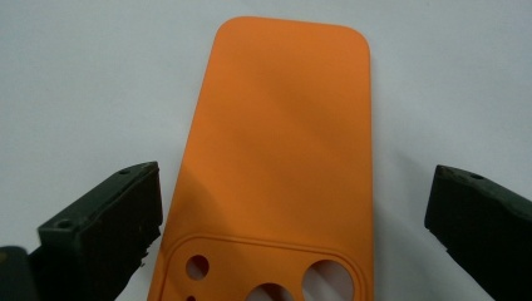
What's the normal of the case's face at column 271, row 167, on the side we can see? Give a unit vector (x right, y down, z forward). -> (0.00, -0.38, -0.93)
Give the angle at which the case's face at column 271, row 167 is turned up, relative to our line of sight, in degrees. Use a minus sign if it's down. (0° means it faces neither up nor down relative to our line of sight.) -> 19
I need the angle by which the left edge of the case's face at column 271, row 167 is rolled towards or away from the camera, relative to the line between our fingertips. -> Away by 1°.
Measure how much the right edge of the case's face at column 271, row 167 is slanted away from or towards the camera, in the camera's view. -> Away by 1°.
